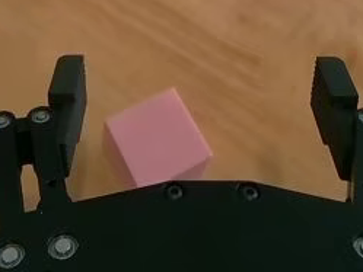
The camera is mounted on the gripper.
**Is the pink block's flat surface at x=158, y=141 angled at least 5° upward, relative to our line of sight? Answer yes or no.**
yes

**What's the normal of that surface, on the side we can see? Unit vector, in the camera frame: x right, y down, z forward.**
(0.16, -0.34, -0.93)

